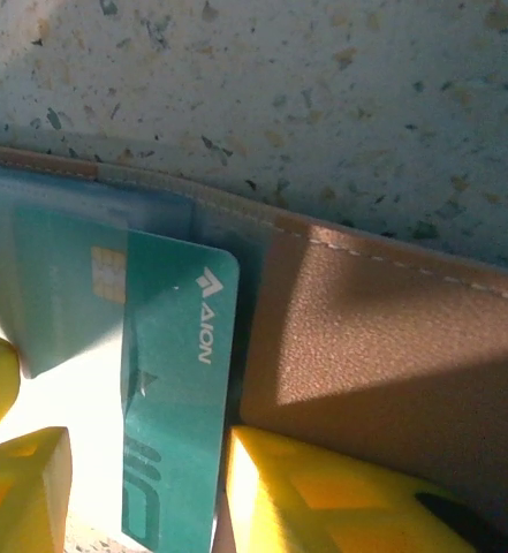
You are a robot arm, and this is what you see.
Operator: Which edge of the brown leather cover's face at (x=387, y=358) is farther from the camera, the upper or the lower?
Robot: the lower edge
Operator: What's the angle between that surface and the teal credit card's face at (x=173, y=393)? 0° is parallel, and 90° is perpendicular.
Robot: 4 degrees
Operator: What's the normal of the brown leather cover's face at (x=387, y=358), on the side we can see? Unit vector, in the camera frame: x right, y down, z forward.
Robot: (-0.33, 0.28, -0.90)
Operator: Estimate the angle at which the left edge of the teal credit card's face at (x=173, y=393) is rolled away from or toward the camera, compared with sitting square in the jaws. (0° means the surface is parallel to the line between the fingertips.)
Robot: away from the camera by 34 degrees
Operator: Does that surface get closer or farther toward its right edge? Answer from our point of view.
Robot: closer
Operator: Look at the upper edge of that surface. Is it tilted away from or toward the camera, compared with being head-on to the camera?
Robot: toward the camera
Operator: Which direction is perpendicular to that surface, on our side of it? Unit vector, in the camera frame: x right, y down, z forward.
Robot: (-0.37, 0.34, -0.87)
